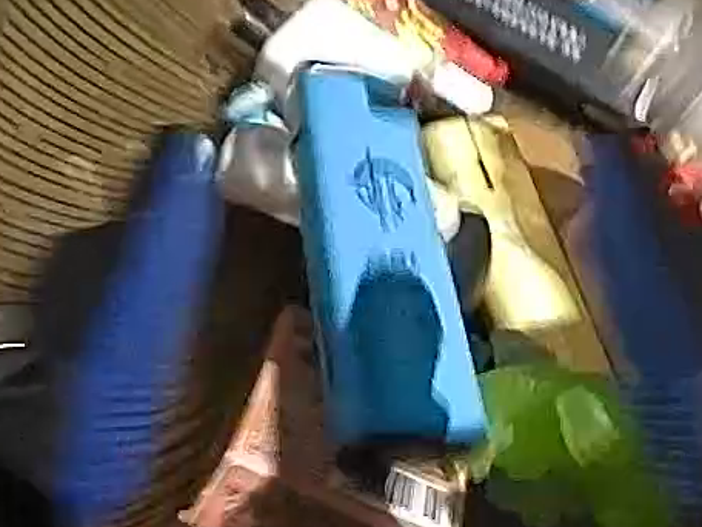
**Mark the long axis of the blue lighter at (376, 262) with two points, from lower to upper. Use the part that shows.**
(413, 462) and (341, 60)

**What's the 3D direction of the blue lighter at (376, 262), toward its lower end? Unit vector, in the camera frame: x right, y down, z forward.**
(0.13, 0.85, -0.50)

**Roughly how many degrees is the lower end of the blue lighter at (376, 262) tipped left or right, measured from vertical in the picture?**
Right by 10 degrees.

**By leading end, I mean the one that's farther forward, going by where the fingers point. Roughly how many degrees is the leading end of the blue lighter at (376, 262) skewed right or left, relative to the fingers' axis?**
Left by 9 degrees.

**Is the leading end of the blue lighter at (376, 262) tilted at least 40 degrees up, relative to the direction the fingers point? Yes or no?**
No.

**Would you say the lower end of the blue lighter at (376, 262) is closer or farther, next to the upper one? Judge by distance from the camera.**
Closer.

